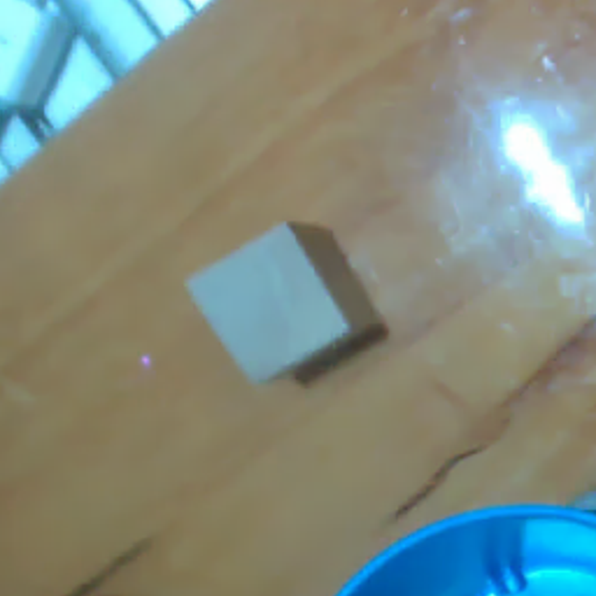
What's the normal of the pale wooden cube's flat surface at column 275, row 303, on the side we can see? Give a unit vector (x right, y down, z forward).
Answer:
x=-0.30, y=0.03, z=-0.95
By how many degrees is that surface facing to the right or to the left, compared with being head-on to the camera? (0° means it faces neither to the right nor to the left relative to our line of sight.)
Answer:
left by 19°
